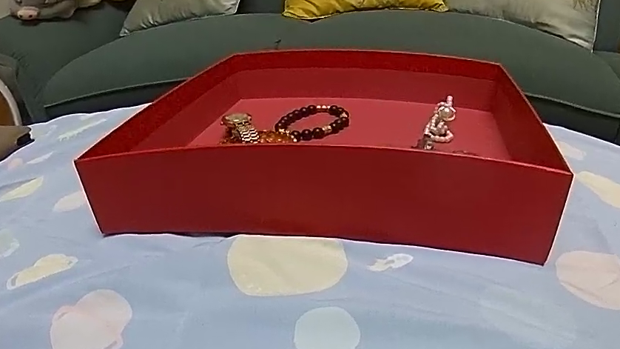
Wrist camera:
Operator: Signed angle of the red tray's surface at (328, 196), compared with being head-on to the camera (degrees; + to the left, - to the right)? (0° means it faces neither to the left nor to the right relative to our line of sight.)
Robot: 12
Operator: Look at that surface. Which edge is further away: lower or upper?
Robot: The lower edge
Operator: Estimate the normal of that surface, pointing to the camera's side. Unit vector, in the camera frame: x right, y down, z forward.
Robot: (-0.21, 0.46, -0.86)
